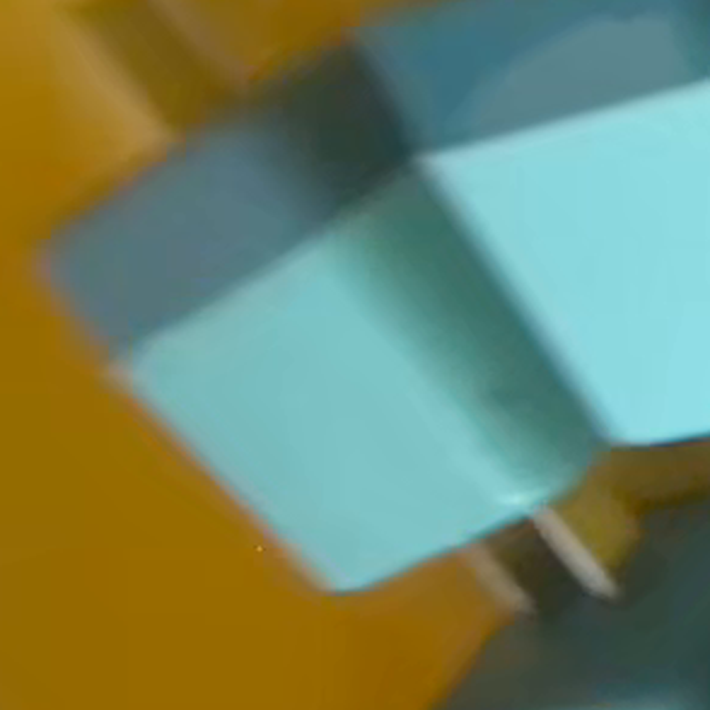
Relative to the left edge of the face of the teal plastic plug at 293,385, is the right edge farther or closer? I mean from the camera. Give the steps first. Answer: Normal (right, down, forward): [-0.60, 0.60, -0.52]
Result: closer
